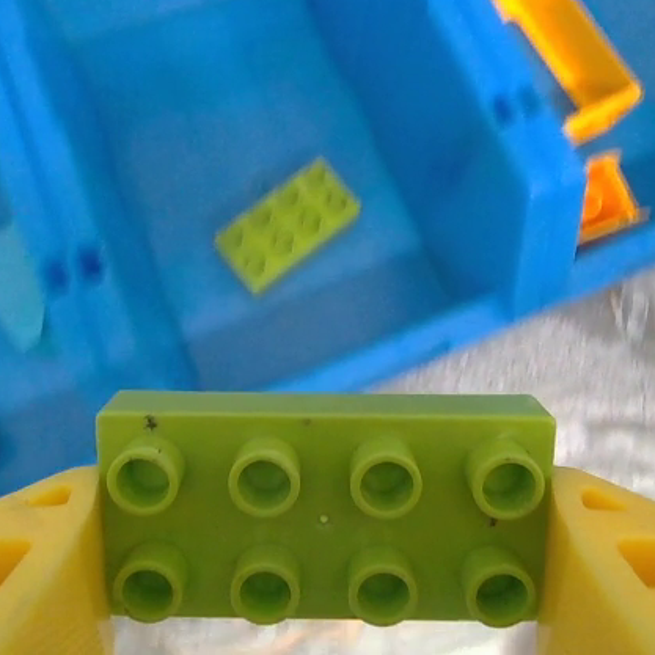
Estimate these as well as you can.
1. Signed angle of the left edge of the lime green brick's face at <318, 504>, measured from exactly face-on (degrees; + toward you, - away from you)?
1
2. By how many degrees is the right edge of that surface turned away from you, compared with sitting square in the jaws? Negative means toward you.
2
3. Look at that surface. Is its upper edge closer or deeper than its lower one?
closer
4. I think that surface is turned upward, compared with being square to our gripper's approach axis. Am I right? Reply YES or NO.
YES
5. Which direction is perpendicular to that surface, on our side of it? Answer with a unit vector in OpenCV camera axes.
(0.04, 0.21, -0.98)
